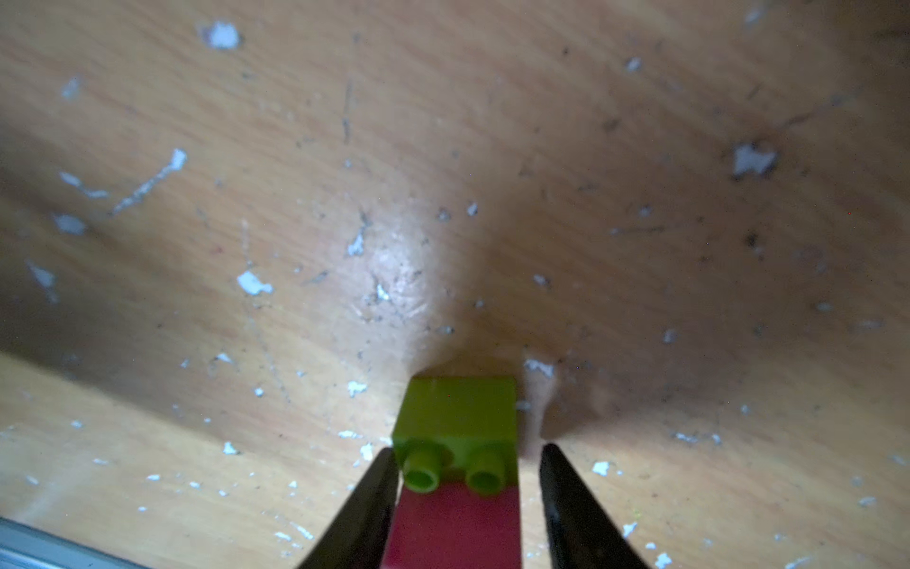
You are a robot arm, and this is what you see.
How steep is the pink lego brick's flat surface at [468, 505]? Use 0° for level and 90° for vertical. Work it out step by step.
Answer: Normal (right, down, forward): (-0.04, -0.76, -0.65)
Up: (-0.12, 0.48, -0.87)
Result: 78°
